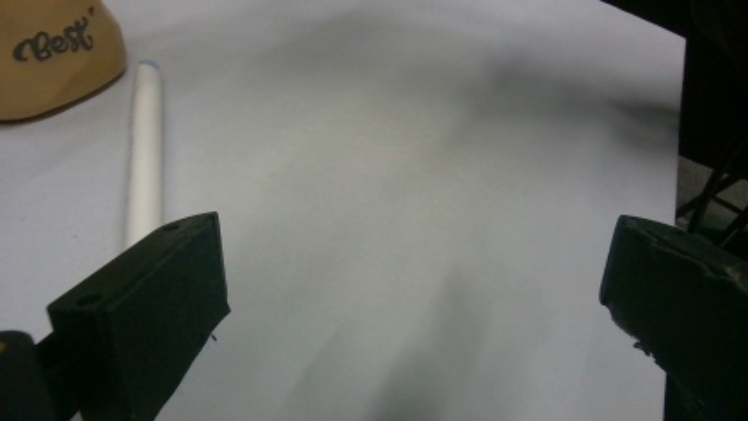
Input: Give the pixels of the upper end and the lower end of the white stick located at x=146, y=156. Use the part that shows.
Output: x=148, y=61 and x=144, y=247
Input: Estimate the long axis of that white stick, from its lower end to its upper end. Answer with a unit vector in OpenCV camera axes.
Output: [-0.31, -0.77, 0.55]
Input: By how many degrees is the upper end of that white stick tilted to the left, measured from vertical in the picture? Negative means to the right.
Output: -1
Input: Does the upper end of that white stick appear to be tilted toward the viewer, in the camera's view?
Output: No.
